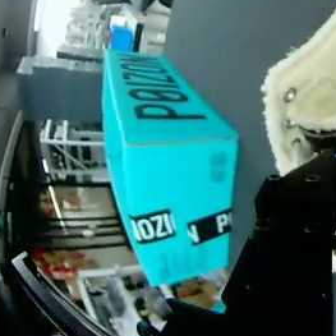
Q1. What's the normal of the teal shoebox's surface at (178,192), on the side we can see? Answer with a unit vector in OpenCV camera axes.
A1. x=0.30, y=0.54, z=-0.78

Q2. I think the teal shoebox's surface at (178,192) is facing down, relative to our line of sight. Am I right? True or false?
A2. True

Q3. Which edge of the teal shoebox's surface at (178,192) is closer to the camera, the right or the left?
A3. The left edge

